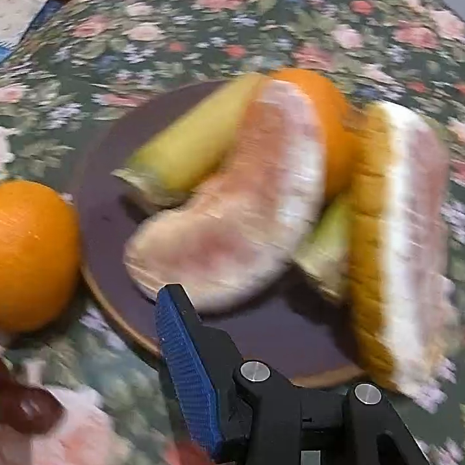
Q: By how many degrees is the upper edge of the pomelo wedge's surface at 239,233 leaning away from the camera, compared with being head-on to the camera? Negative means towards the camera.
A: -2
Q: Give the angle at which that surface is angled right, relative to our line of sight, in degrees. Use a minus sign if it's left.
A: -3
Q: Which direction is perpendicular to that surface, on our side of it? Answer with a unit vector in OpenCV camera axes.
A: x=-0.07, y=0.04, z=-1.00
